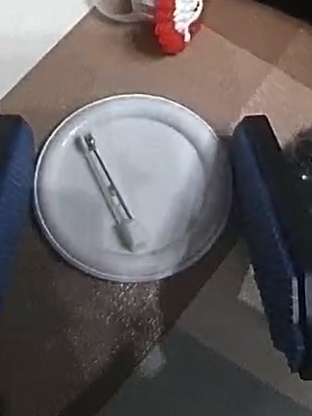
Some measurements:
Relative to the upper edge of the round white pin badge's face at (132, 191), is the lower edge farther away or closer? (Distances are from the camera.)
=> closer
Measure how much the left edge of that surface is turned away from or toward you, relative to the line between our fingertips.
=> 1° away from me
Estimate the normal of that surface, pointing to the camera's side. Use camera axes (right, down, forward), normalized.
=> (0.02, -0.17, -0.99)
